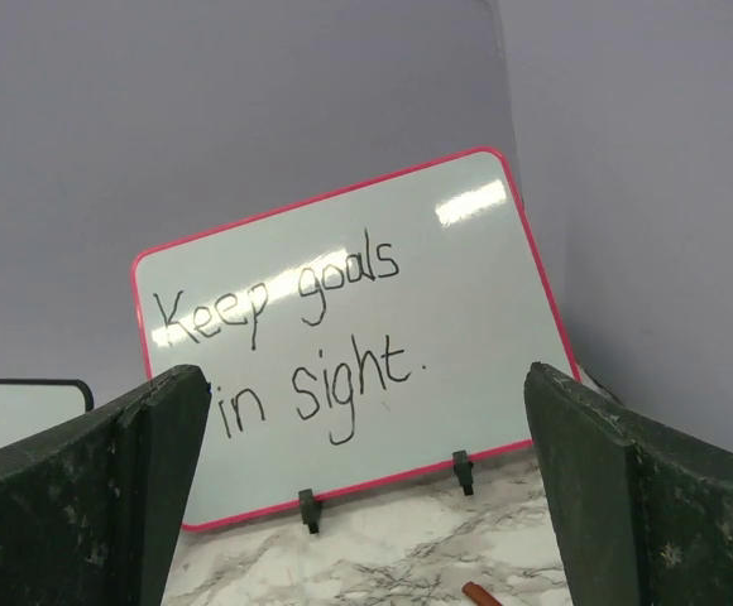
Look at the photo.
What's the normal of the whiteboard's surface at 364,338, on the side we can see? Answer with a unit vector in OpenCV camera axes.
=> x=-0.16, y=-0.19, z=-0.97
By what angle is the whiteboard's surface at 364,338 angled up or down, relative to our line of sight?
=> 7° up
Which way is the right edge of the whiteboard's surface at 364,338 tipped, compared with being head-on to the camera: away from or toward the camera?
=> toward
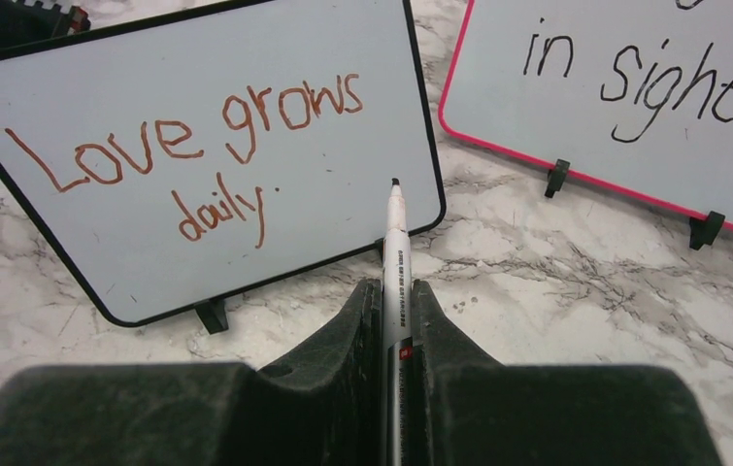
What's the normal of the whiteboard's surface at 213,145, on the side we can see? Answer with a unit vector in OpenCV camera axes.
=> x=0.20, y=0.42, z=-0.89
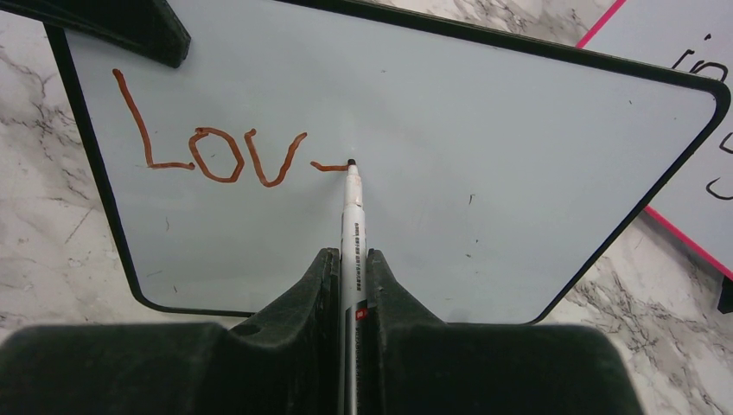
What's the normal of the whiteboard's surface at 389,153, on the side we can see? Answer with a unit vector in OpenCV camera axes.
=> x=0.06, y=0.66, z=-0.75
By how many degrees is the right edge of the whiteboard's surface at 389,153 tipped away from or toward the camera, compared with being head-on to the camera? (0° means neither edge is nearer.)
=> 7° away
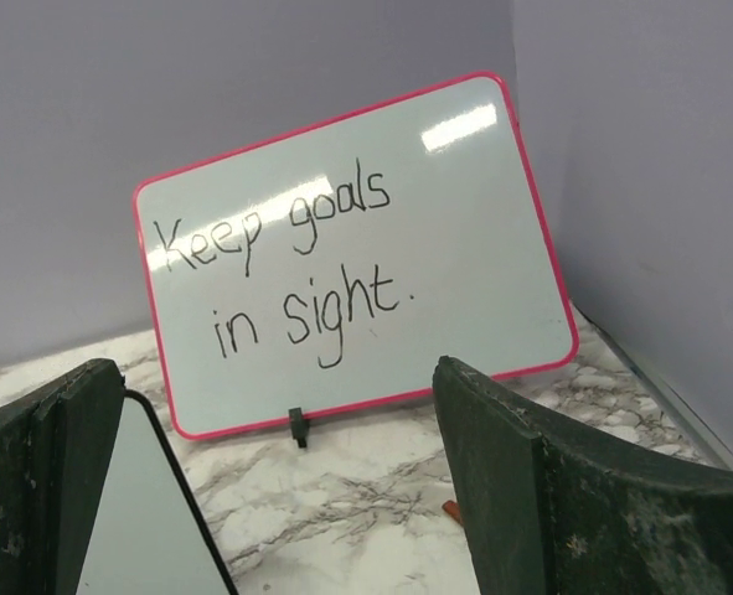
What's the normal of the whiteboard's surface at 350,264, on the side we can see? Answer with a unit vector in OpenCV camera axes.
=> x=-0.12, y=-0.07, z=-0.99
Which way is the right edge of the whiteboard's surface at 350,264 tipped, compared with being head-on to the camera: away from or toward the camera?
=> toward
